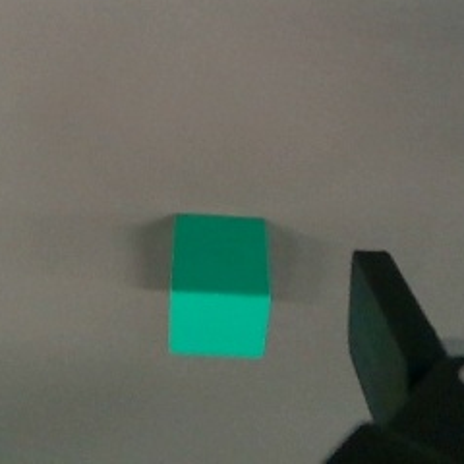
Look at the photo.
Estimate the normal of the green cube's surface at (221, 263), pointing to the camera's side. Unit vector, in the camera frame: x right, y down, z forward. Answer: (0.04, -0.66, -0.75)
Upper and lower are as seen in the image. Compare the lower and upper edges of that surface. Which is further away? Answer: Upper.
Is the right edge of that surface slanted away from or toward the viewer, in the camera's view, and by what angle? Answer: Away by 2°.
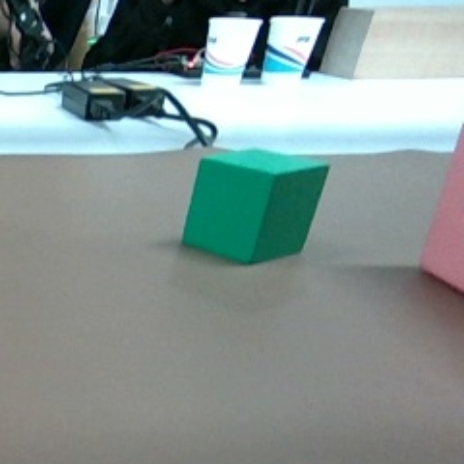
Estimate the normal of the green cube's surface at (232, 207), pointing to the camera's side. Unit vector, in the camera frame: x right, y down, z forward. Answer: (-0.58, 0.10, -0.81)
